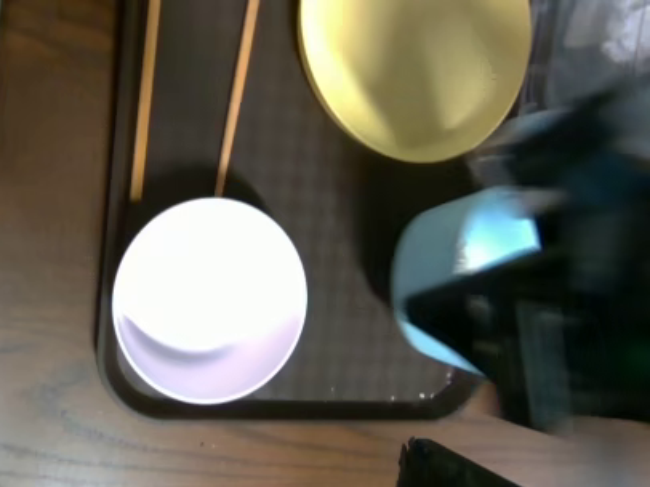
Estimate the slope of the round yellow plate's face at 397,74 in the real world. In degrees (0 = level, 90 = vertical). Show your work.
Normal (right, down, forward): x=0.53, y=-0.02, z=-0.85
Up: x=0.53, y=0.01, z=-0.84
Result: 2 degrees.
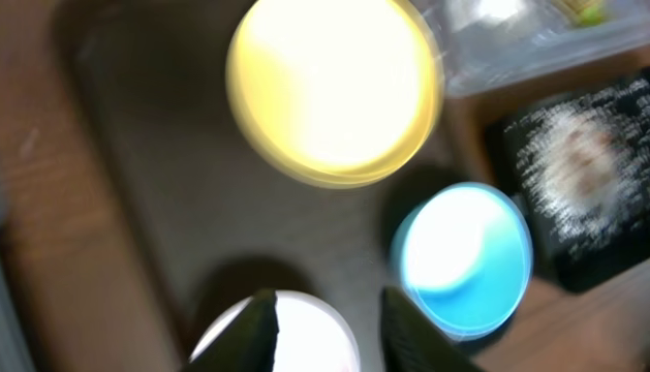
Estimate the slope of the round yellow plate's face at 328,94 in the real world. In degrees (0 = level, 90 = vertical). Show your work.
Normal (right, down, forward): x=0.25, y=-0.09, z=-0.96
Up: x=0.25, y=-0.07, z=-0.97
Result: 1 degree.
